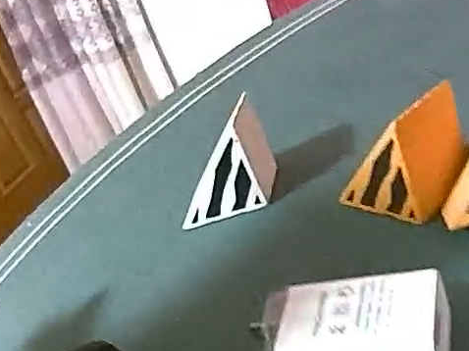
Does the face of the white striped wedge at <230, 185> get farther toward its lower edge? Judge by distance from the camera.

yes

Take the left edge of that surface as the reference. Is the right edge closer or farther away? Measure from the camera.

closer

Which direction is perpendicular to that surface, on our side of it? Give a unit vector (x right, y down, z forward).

[-0.19, 0.55, -0.81]

